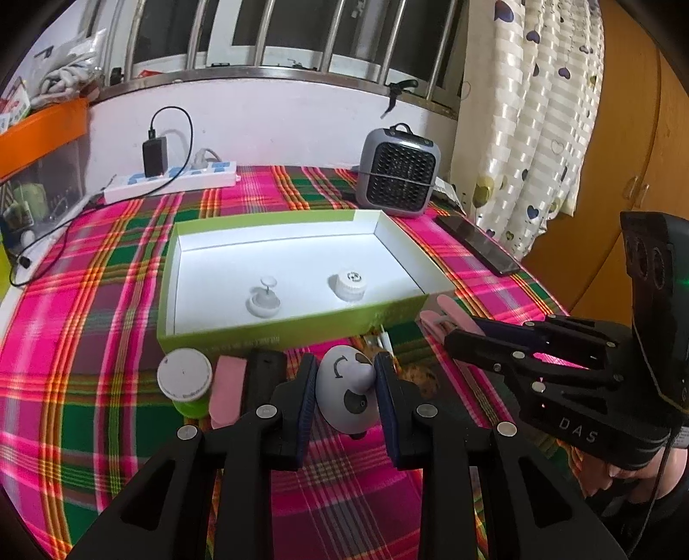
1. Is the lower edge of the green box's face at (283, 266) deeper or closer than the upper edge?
closer
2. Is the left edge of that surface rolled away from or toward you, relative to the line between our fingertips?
toward me
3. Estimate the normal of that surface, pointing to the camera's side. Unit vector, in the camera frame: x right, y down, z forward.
(0.20, -0.75, -0.63)
